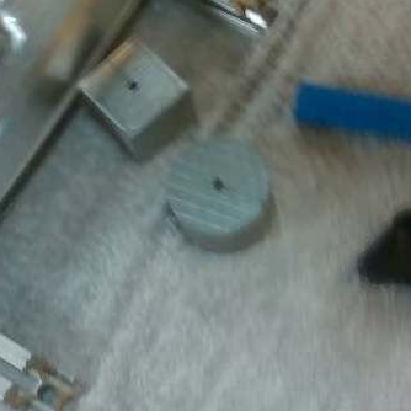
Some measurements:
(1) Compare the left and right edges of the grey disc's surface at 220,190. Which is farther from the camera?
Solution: The left edge.
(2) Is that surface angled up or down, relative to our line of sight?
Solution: Up.
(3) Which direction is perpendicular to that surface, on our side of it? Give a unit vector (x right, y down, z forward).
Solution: [-0.16, -0.35, -0.92]
